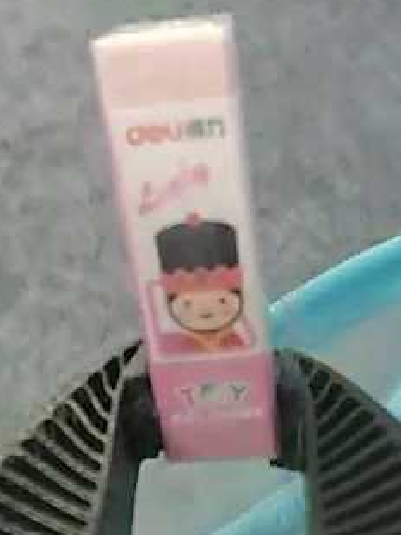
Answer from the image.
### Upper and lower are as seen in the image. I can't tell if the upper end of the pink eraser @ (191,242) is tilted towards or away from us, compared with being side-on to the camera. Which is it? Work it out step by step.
Ends: upper (154,22); lower (228,465)
Axis, lower to upper (right, down, forward): [-0.16, -0.92, -0.36]
Result: Towards

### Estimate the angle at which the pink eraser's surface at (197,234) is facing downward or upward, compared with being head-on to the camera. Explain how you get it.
Normal (right, down, forward): [0.01, 0.35, -0.94]
Result: Down by 18 deg

